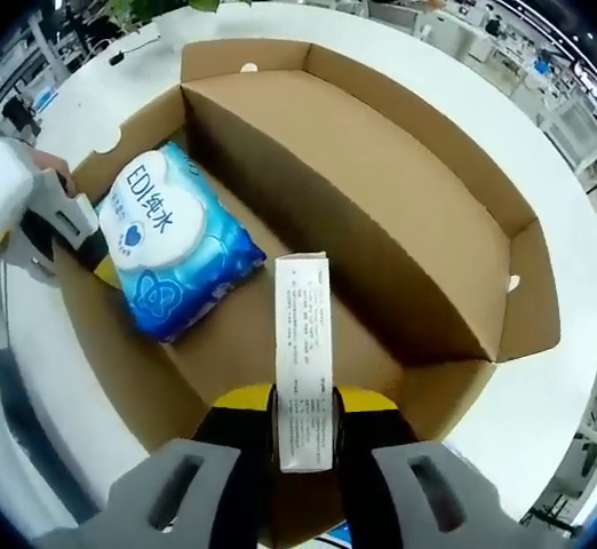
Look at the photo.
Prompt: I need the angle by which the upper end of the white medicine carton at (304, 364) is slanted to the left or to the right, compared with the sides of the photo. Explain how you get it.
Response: Ends: upper (303, 253); lower (304, 473)
Result: 0 degrees

